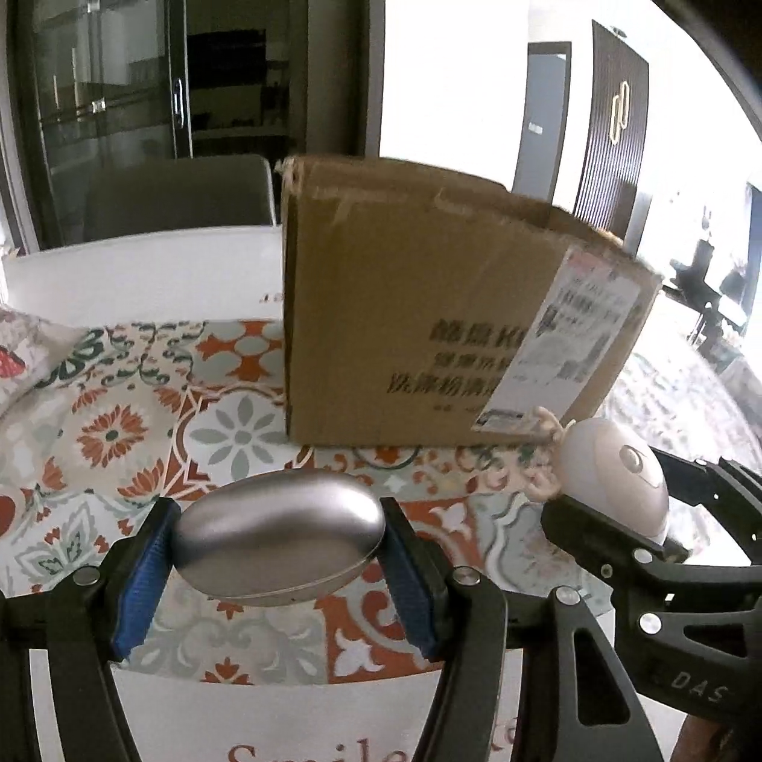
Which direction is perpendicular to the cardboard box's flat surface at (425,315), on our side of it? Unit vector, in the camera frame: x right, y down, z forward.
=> x=0.18, y=0.67, z=-0.72
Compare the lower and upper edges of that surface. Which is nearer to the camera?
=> upper
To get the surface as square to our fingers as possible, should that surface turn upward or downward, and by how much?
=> turn it up by 31 degrees
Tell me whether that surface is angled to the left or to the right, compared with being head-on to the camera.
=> right
